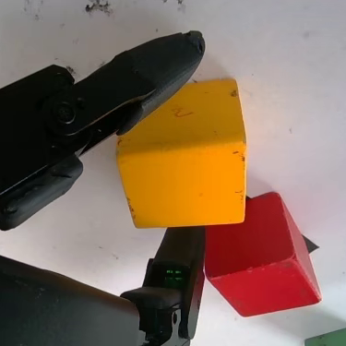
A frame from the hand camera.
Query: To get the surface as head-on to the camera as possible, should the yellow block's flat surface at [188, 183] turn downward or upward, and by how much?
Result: turn it up by 39 deg
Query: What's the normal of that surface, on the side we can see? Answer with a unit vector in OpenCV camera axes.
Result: x=-0.03, y=0.60, z=-0.80
